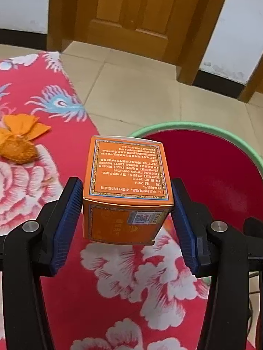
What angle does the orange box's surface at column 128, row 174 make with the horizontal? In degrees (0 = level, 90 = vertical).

7°.

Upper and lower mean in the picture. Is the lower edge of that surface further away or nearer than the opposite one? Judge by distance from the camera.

Nearer.

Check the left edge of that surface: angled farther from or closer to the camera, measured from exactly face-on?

Closer.

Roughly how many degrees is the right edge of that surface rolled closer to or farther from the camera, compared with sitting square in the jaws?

6° farther.

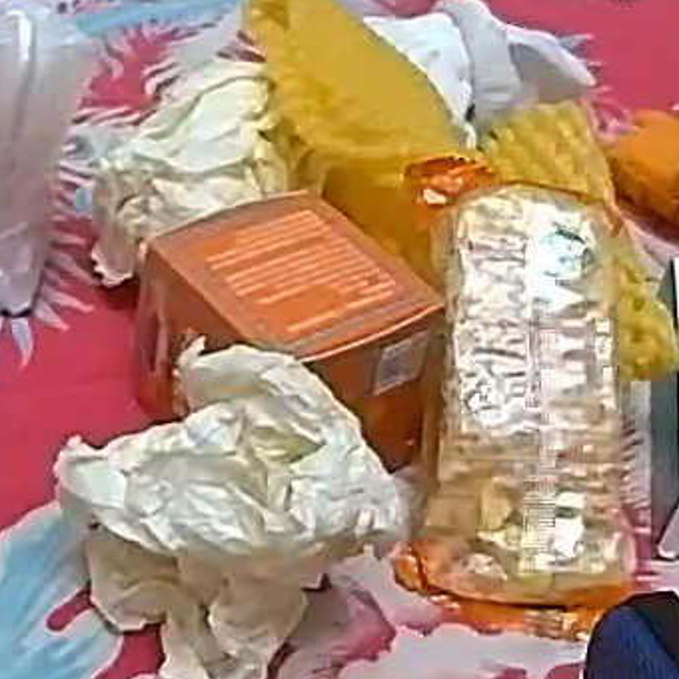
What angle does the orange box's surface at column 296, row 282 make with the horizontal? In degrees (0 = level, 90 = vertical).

0°.

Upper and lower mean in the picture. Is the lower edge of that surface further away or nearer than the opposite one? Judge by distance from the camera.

Nearer.

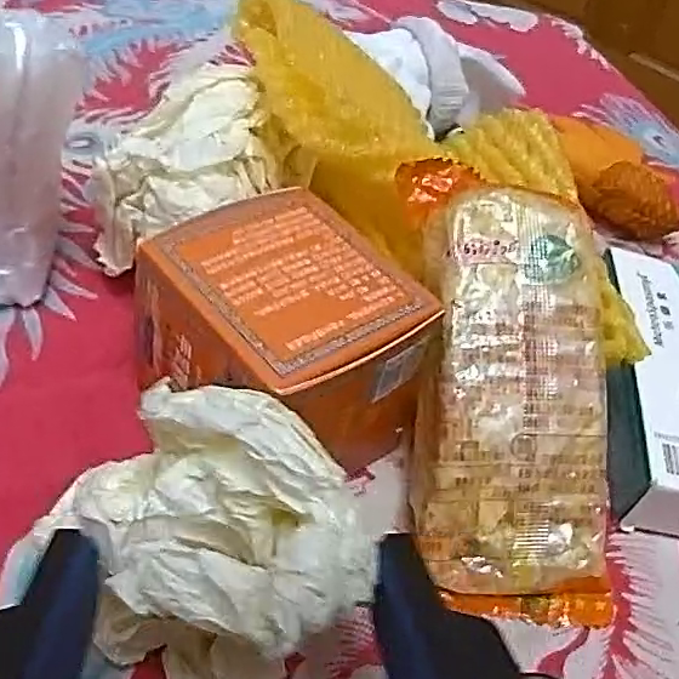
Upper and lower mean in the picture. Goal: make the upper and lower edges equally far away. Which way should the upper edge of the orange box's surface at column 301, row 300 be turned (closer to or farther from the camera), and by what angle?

Turn it 46° closer to the camera.

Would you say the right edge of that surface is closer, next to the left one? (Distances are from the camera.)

No.

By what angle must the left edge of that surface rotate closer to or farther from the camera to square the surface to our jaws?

Turn it 5° farther from the camera.

